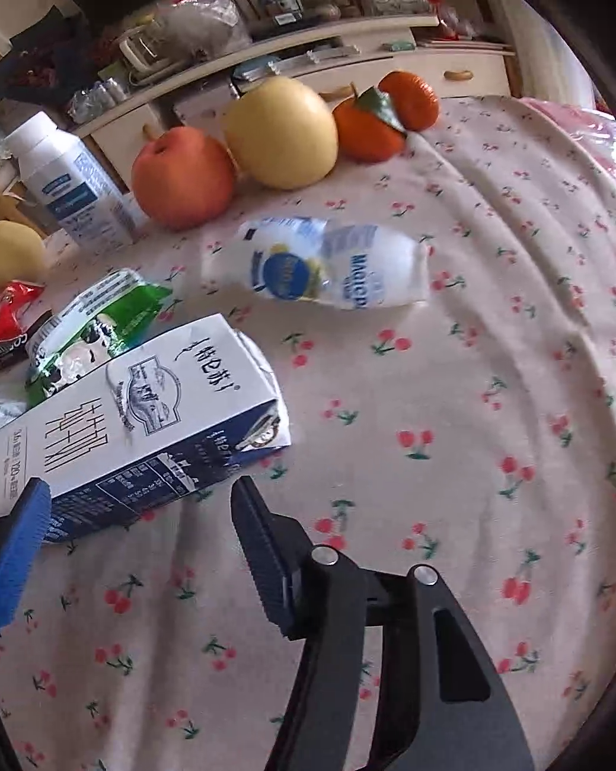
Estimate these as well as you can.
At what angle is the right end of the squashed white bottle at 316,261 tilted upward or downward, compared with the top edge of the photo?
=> down by 5°
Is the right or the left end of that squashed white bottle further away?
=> left
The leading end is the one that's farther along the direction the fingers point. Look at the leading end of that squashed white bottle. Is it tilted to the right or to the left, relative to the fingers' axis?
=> left
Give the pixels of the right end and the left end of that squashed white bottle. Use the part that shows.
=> 429,276 and 200,257
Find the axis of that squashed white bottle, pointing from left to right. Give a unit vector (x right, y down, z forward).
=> x=0.95, y=0.19, z=-0.23
